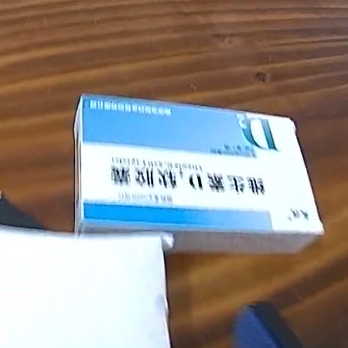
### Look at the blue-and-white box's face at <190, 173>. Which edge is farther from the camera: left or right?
Right.

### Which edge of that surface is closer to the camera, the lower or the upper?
Lower.

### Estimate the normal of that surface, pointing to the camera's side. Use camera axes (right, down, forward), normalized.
(0.30, -0.52, -0.80)

